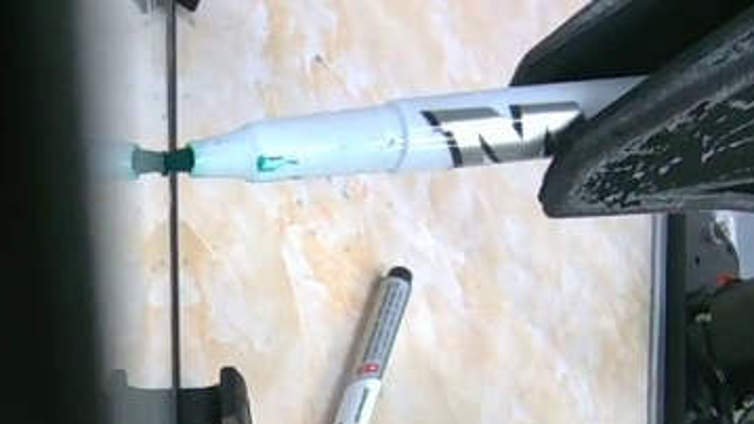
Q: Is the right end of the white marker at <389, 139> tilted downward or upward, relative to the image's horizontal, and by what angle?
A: 7° upward
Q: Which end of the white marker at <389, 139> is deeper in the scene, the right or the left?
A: the right end
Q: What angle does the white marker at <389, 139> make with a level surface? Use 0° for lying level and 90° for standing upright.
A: 33°
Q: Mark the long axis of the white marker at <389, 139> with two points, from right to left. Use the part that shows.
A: <642, 110> and <164, 165>
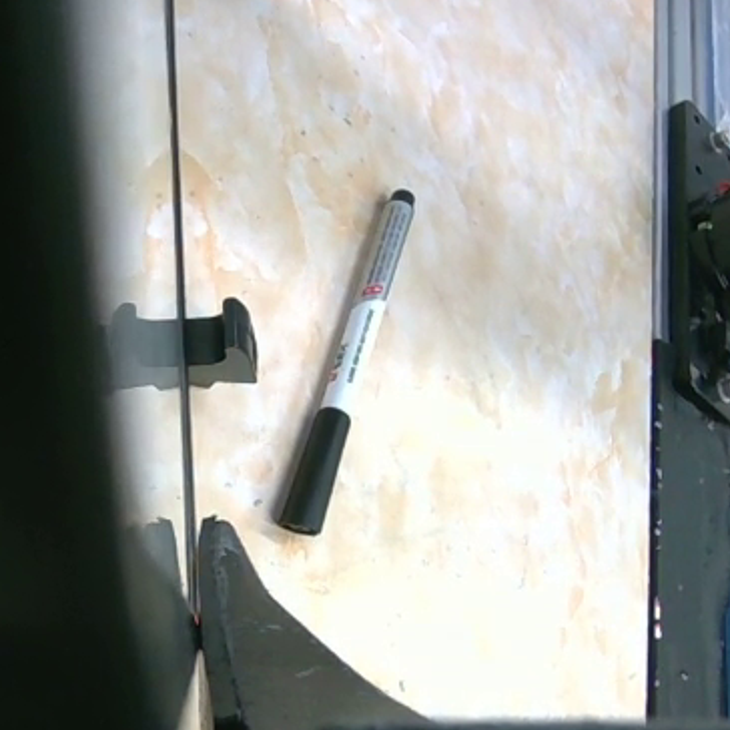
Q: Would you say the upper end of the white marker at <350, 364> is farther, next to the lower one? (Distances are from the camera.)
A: yes
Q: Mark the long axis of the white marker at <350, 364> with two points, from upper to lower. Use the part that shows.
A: <407, 190> and <295, 532>
